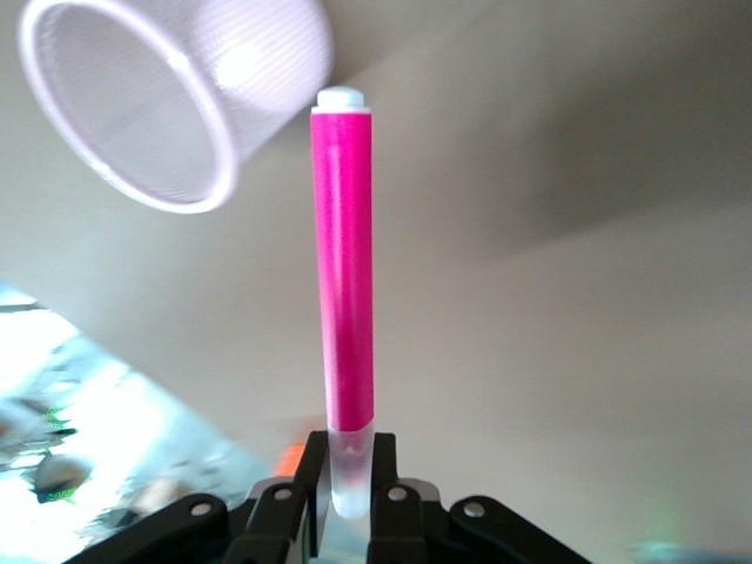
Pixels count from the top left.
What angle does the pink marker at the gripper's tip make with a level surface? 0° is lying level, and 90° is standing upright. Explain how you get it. Ends: lower (353,518); upper (341,87)
Axis, upper to lower (right, down, forward): (0.00, 0.93, 0.36)
Up: (-0.34, 0.69, -0.64)
Result: 24°
